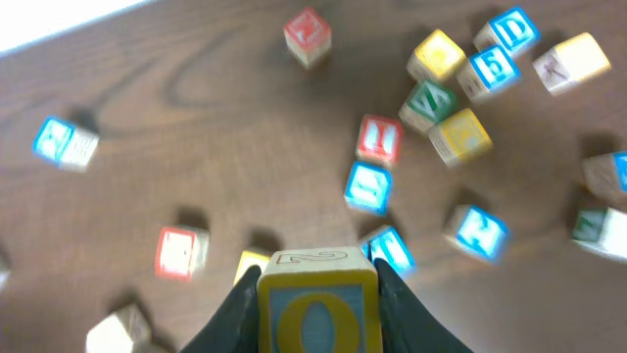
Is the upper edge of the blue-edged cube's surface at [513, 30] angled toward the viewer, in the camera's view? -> no
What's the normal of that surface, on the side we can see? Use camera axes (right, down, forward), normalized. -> (-0.06, -0.14, -0.99)
